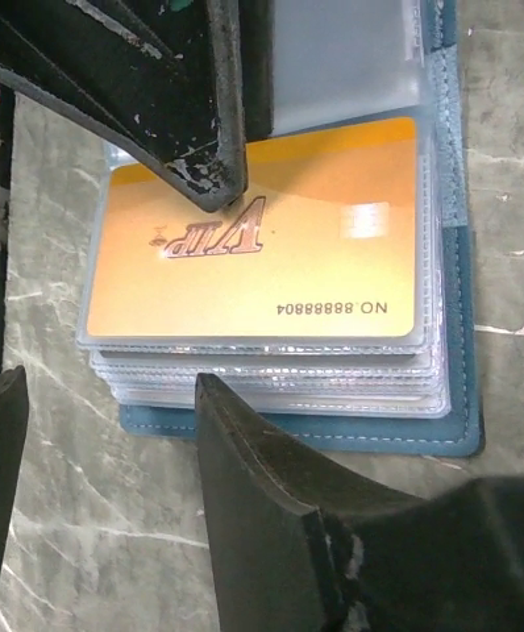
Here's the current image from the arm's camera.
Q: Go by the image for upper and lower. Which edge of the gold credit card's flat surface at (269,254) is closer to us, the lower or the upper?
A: Lower
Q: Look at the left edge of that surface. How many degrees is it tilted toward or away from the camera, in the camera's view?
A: 18° away
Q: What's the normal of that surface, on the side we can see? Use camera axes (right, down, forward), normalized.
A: x=-0.29, y=-0.29, z=-0.91
